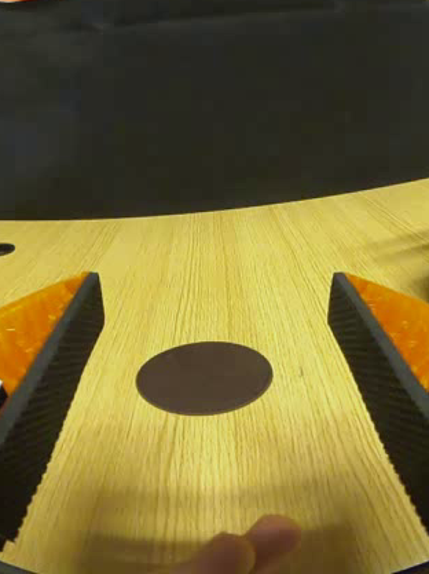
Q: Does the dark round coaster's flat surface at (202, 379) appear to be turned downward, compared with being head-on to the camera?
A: No.
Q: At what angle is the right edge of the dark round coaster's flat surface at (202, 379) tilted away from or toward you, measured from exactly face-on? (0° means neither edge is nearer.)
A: Toward me by 9°.
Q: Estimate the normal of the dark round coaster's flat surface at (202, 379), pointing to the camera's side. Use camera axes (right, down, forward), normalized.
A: x=-0.11, y=-0.83, z=-0.55
